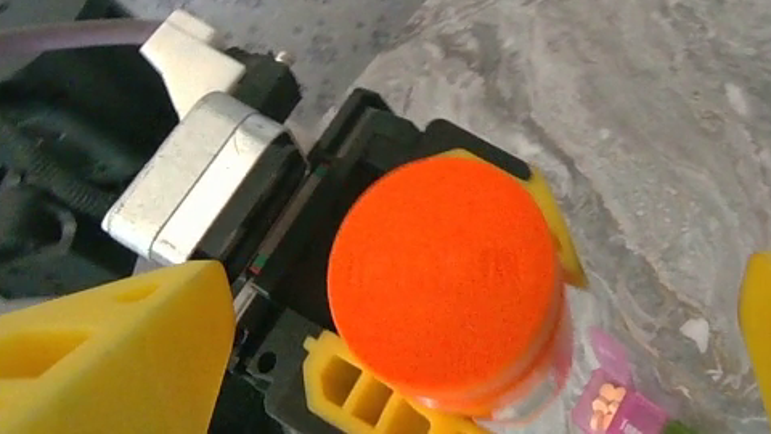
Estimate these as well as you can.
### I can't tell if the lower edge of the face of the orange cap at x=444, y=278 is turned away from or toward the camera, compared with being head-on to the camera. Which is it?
Toward the camera.

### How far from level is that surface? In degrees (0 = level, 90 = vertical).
31 degrees.

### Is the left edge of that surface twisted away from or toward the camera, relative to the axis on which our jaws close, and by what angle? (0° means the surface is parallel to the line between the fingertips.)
Away from the camera by 4 degrees.

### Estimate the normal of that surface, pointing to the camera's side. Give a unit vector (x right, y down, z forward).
x=-0.21, y=-0.28, z=-0.94

